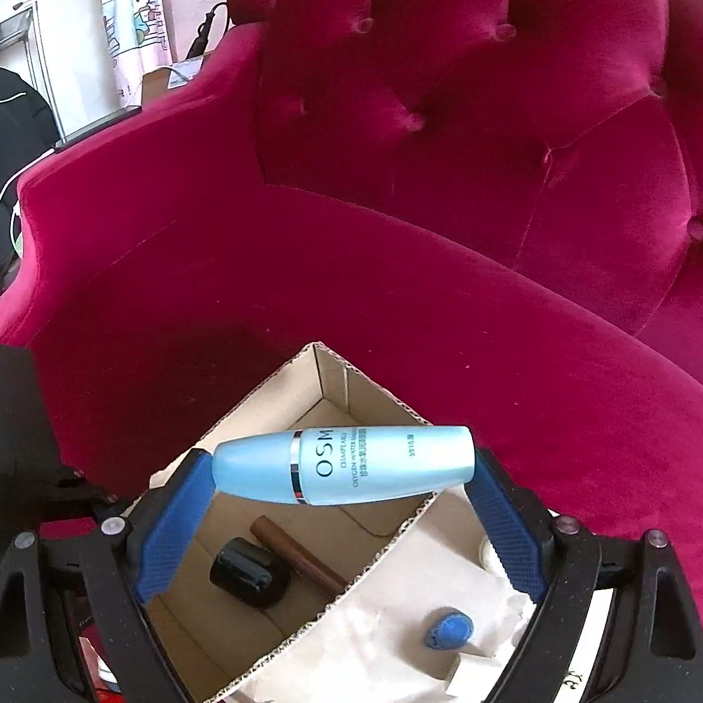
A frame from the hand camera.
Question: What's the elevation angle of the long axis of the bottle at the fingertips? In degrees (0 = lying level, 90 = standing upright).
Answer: 0°

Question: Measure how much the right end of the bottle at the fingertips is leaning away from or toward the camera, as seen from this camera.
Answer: 3° toward

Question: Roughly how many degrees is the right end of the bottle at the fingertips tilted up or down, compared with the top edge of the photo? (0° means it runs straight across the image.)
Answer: 2° up

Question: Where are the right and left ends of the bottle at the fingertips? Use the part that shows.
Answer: <475, 457> and <212, 466>

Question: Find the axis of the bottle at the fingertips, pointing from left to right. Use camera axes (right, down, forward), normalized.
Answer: x=1.00, y=-0.05, z=-0.01

